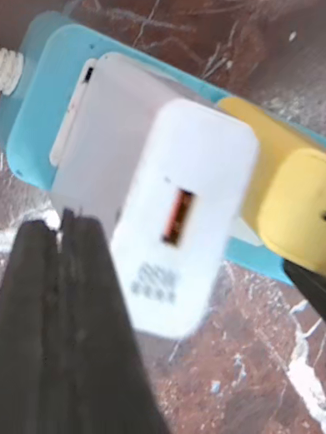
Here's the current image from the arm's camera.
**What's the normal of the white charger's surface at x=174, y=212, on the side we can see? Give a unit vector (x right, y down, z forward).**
(0.35, 0.44, -0.82)

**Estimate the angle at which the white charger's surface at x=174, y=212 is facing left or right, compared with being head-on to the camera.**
Right by 24 degrees

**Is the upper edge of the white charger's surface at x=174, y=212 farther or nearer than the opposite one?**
Nearer

